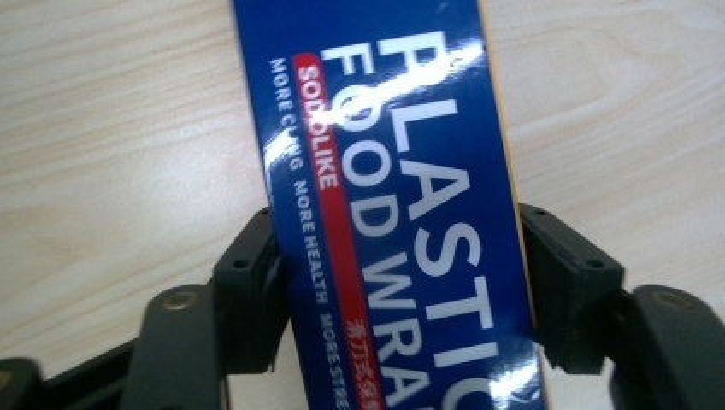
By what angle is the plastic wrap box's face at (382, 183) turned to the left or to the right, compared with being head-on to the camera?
5° to the right
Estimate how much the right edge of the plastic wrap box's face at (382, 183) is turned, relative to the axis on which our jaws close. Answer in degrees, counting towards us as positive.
-3
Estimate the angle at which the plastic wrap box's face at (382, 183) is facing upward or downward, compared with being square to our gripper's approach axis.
14° upward
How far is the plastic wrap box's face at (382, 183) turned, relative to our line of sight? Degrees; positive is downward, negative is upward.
0
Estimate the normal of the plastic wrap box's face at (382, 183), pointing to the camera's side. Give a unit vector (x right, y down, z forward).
[0.04, 0.06, -1.00]
